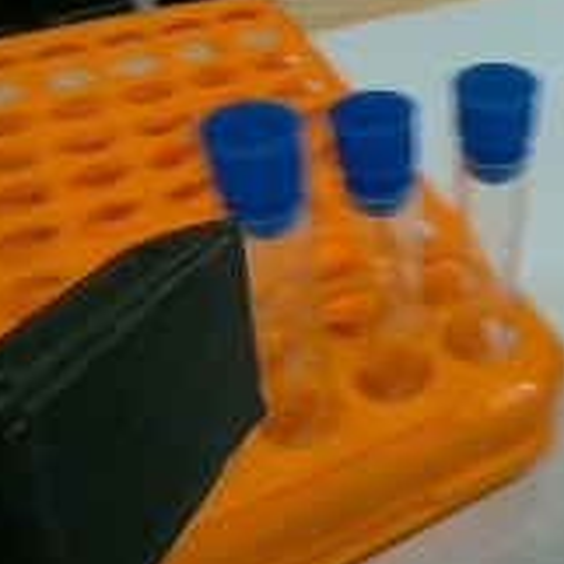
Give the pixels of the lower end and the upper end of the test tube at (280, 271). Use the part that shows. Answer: (315, 440) and (246, 102)
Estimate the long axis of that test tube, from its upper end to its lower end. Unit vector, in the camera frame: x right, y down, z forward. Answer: x=0.13, y=0.63, z=0.76
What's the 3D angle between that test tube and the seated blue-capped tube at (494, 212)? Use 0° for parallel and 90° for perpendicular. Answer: 3 degrees
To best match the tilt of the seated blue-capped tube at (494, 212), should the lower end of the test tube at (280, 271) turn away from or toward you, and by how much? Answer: turn it toward me by 3 degrees
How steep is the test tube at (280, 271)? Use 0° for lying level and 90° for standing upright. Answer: 83 degrees
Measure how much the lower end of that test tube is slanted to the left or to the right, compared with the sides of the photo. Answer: right by 12 degrees
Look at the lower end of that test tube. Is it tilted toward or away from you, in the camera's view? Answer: away
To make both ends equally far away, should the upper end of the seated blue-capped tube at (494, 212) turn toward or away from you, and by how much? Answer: turn it away from me by 46 degrees
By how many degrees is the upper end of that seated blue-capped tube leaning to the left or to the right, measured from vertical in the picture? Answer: right by 2 degrees
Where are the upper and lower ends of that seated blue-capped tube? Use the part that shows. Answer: (499, 64) and (490, 359)
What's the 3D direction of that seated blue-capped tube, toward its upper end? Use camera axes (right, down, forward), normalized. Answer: x=-0.17, y=-0.66, z=-0.73
